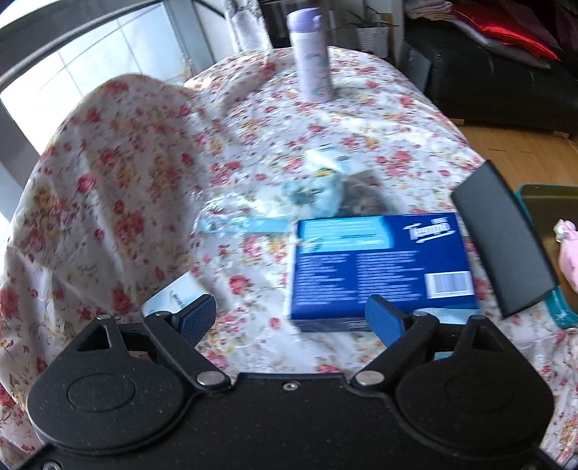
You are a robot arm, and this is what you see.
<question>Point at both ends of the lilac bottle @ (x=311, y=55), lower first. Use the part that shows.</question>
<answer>(x=319, y=102) and (x=301, y=8)</answer>
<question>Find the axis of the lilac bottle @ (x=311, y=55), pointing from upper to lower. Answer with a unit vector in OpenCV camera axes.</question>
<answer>(0.20, 0.56, 0.80)</answer>
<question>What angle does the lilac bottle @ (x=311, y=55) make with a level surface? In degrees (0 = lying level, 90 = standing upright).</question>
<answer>89°</answer>
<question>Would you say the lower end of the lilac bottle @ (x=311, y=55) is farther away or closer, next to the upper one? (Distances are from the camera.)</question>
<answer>farther away</answer>
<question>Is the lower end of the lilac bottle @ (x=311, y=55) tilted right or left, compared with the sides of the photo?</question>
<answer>right</answer>
